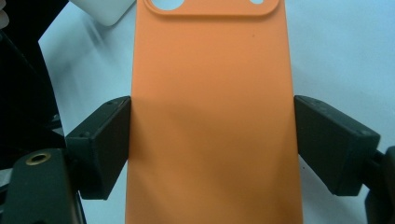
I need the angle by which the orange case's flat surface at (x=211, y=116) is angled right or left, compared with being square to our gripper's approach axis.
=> Right by 1°
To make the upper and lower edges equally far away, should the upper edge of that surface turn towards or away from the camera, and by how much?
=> Turn it towards the camera by 6°
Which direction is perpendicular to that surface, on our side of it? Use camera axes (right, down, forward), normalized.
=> x=0.02, y=-0.12, z=-0.99
